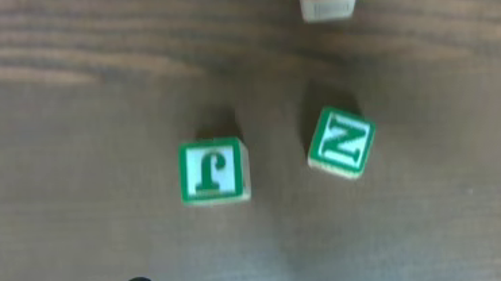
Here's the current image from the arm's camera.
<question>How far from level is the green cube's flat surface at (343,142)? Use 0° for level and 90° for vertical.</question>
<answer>1 degree</answer>
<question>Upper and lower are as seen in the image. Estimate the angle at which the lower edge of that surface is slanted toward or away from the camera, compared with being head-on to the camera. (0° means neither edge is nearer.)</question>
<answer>toward by 9 degrees</answer>
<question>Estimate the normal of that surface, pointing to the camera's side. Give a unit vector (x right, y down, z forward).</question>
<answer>(-0.14, -0.16, -0.98)</answer>
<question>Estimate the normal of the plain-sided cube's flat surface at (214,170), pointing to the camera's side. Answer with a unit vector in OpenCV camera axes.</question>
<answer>(-0.13, -0.14, -0.98)</answer>
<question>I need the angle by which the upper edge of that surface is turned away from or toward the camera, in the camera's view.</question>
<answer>away by 5 degrees</answer>
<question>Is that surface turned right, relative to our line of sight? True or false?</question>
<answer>false</answer>
